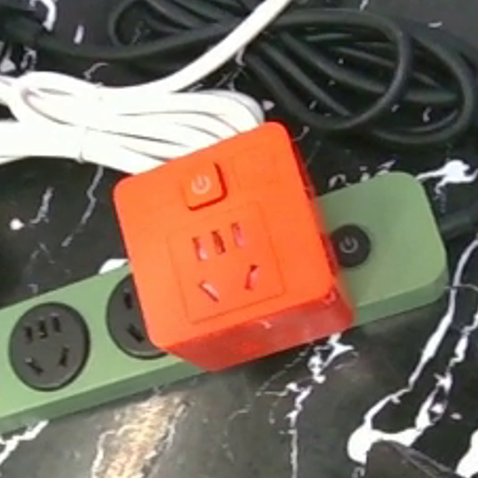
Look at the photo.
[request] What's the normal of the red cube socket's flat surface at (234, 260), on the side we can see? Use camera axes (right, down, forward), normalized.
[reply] (-0.23, -0.26, -0.94)
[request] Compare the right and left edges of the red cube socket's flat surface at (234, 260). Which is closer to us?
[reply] The right edge.
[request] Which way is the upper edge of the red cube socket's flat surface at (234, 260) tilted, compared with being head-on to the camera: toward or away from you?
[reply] Away from me.
